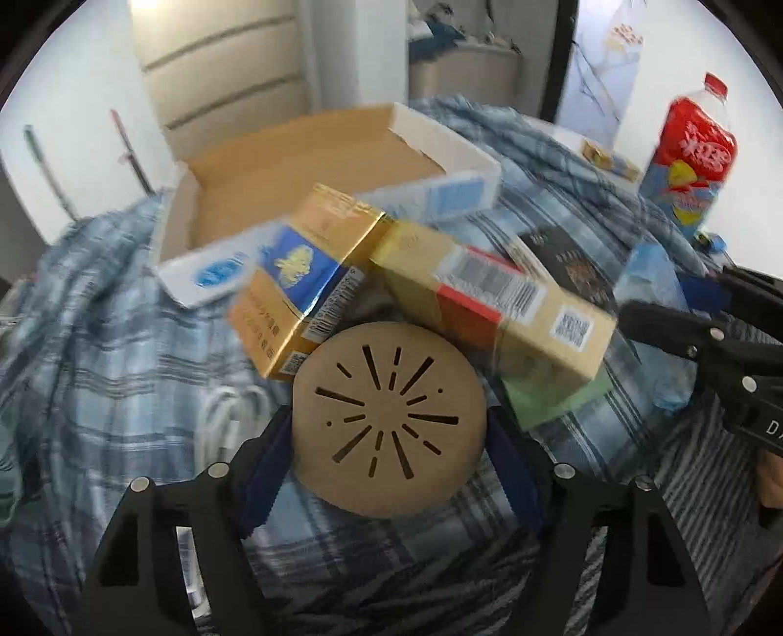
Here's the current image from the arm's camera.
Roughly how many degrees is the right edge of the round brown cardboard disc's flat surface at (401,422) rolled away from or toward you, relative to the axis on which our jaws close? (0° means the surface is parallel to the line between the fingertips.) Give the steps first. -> Normal (right, down, forward): (-0.01, -0.54, -0.84)
Line between the fingertips: (1.00, 0.01, 0.01)
Result: toward me by 2 degrees
